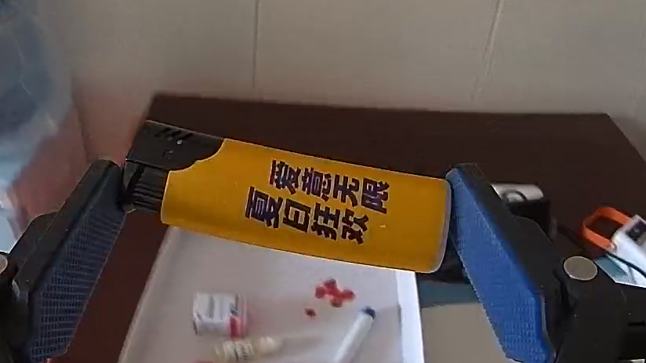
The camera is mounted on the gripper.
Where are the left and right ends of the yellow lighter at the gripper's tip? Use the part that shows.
(125, 162) and (448, 232)
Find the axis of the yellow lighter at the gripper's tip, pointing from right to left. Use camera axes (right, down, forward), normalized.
[-0.98, -0.20, 0.00]
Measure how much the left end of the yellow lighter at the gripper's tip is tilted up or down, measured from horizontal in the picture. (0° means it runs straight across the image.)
12° up
